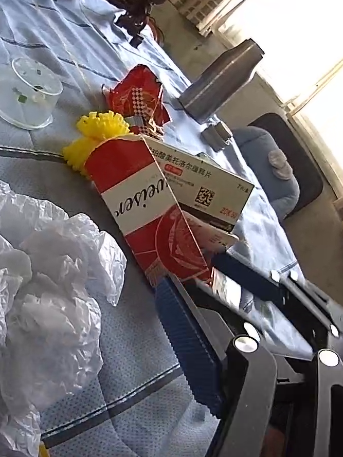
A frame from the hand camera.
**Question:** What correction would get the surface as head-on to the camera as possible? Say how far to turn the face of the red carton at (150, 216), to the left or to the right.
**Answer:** turn it right by 13°

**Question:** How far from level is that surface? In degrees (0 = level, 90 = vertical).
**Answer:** 77°

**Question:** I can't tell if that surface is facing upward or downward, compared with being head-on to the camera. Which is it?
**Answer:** down

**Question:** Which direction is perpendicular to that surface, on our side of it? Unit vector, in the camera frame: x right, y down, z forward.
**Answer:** x=-0.16, y=0.22, z=-0.96

